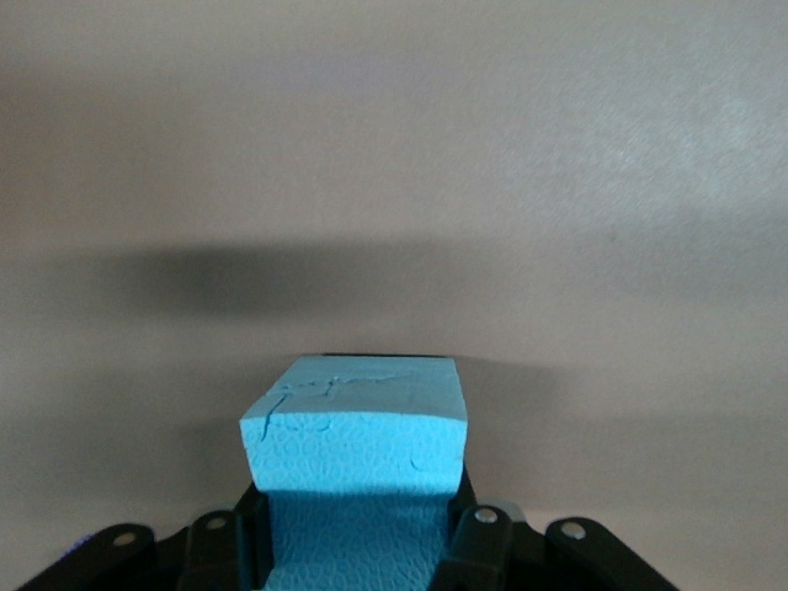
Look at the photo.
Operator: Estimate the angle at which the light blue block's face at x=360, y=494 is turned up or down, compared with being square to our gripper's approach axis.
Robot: Down by 6°
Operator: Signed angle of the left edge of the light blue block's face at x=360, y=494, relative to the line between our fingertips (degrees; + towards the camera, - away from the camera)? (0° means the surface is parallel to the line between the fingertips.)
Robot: -2
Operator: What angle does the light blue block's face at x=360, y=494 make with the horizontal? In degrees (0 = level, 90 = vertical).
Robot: 8°
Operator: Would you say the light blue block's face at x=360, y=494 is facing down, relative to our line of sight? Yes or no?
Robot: Yes
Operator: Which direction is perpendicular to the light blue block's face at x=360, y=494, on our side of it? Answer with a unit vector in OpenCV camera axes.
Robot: x=-0.02, y=0.21, z=-0.98
